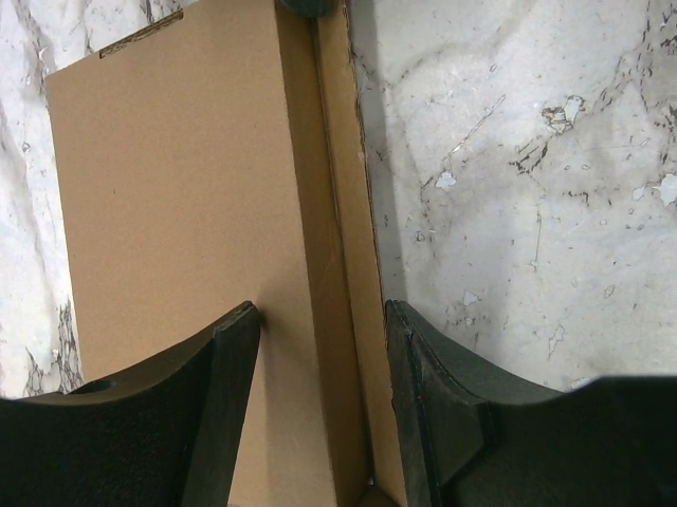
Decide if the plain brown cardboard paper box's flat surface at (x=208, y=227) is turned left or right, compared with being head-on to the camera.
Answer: Left.
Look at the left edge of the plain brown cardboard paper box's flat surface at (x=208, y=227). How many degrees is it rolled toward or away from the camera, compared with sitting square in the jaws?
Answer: Away from the camera by 25 degrees.
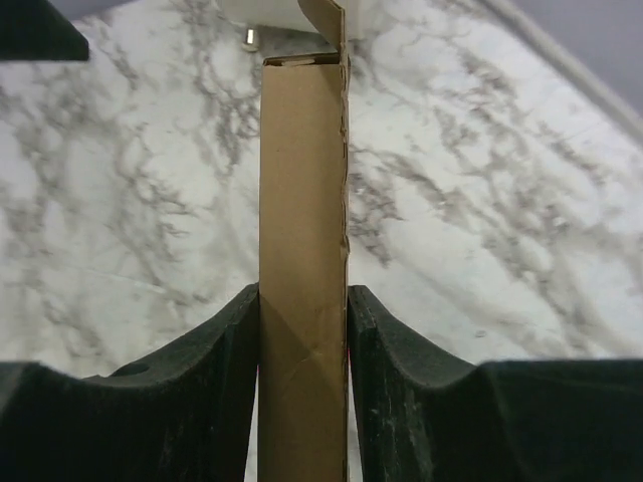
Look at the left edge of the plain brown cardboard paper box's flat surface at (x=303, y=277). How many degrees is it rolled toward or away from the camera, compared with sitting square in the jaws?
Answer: Away from the camera by 9 degrees.
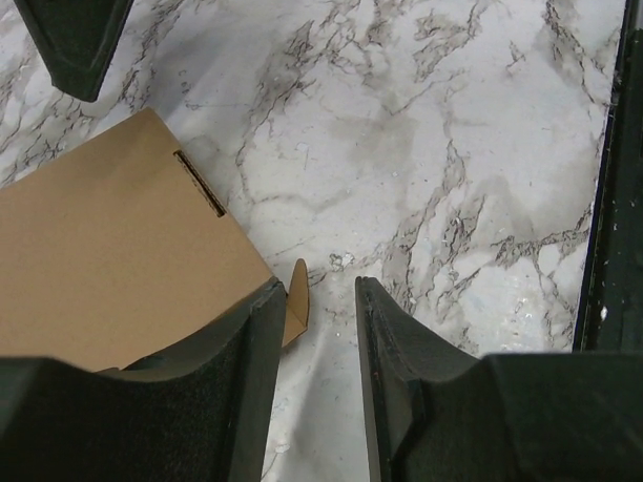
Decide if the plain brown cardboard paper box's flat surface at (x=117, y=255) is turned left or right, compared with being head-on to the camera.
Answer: Left.
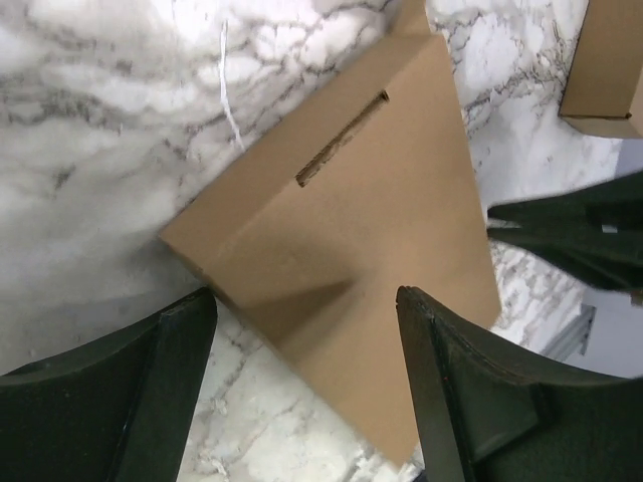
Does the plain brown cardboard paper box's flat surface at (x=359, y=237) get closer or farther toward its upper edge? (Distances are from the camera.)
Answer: Closer.
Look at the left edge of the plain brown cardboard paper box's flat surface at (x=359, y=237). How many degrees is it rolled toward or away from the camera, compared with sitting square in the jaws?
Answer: Toward the camera by 41 degrees.
